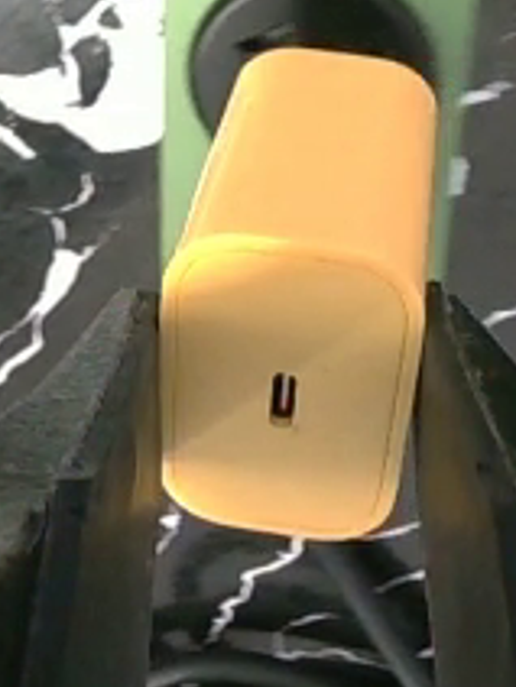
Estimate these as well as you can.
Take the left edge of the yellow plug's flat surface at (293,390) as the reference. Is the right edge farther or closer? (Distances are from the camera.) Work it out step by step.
Normal (right, down, forward): [-0.16, 0.57, -0.81]
Result: Closer
